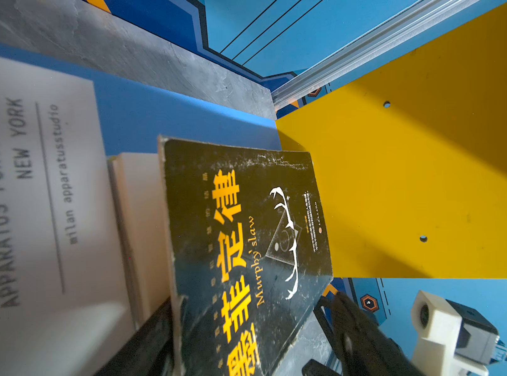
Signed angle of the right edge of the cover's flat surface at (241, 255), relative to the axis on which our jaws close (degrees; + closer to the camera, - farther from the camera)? -57
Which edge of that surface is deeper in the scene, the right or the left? The right edge.
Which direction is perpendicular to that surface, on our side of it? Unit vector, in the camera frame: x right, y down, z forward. (0.83, -0.14, -0.53)
